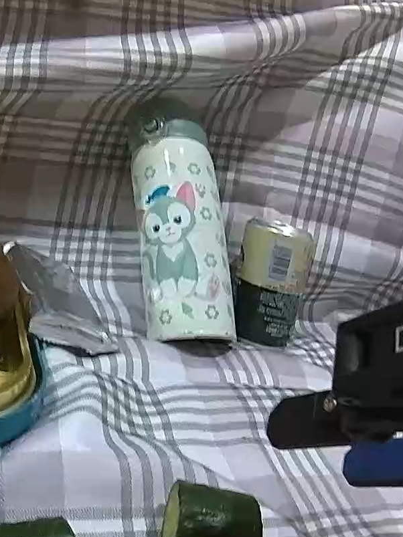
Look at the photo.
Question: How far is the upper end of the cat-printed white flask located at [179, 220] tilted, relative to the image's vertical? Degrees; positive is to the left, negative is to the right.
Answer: 7

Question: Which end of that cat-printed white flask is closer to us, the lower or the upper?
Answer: Lower.

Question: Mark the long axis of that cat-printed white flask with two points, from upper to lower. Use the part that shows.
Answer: [161, 98] and [191, 344]

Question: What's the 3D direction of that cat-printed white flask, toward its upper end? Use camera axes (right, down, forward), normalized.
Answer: (-0.08, -0.95, 0.29)

